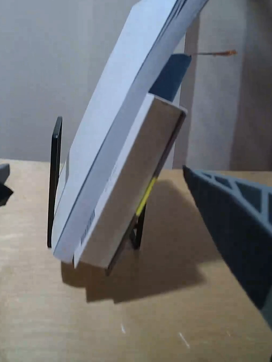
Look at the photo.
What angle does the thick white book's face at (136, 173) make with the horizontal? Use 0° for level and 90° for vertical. 89 deg
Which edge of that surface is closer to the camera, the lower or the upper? the upper edge
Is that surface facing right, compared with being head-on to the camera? yes
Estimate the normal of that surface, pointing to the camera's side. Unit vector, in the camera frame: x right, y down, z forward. [0.26, 0.42, -0.87]
